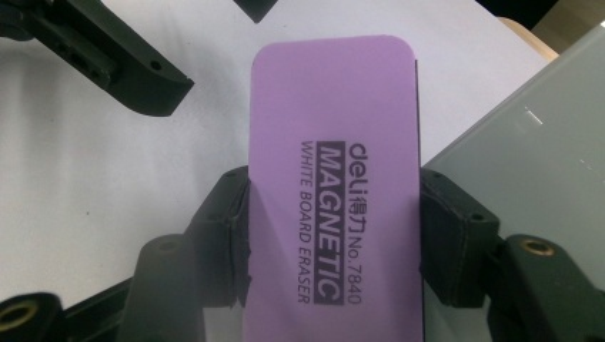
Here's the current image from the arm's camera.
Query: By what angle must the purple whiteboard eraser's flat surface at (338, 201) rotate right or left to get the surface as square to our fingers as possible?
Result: Turn it 10 deg right.
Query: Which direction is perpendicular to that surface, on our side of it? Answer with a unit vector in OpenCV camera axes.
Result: [-0.15, -0.06, -0.99]
